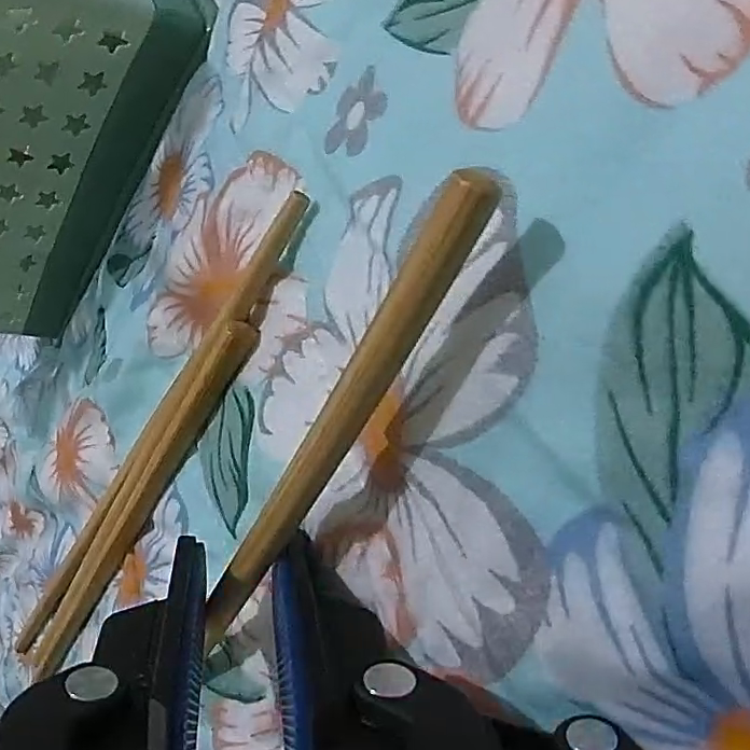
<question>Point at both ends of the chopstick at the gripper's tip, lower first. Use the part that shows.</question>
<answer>(197, 641) and (485, 173)</answer>
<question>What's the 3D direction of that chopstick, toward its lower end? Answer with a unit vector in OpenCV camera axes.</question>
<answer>(-0.49, 0.79, 0.38)</answer>
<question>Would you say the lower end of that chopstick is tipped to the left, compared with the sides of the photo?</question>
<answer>Yes.</answer>
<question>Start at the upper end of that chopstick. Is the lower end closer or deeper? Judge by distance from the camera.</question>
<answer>Deeper.</answer>
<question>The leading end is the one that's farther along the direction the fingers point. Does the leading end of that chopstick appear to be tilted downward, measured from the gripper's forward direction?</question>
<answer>Yes.</answer>
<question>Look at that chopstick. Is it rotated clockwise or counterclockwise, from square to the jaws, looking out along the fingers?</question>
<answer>CW.</answer>
